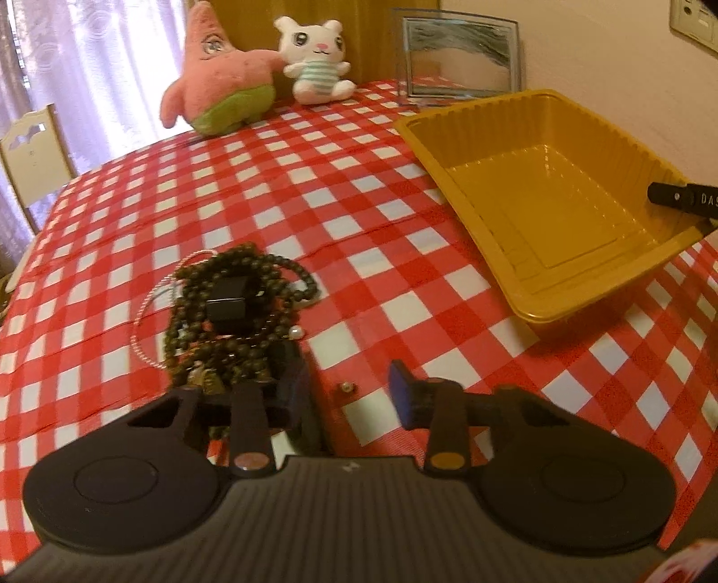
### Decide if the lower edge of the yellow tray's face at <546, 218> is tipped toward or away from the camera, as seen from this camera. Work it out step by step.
Normal (right, down, forward): (-0.22, -0.58, -0.78)
Result: Toward

